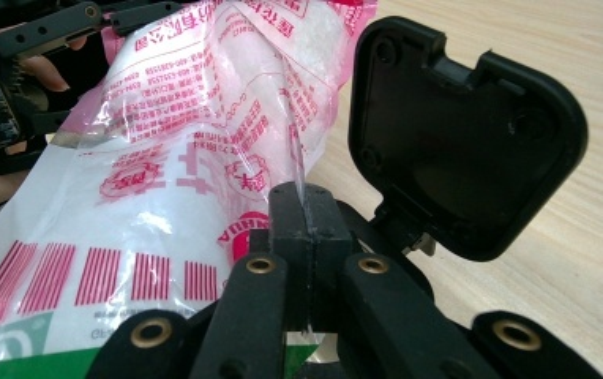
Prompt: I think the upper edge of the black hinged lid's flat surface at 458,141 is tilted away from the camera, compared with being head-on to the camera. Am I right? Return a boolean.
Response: false

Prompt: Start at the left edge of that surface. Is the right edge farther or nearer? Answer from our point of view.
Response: nearer

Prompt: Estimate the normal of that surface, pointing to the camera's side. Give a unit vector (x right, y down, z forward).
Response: (-0.81, 0.48, -0.34)

